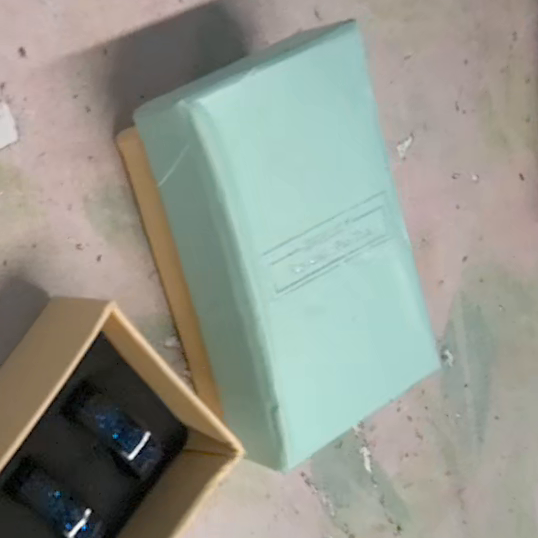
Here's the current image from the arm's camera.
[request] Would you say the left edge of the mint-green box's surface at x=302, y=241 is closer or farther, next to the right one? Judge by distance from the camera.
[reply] closer
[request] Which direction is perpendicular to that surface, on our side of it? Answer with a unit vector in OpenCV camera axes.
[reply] [0.68, 0.07, -0.73]
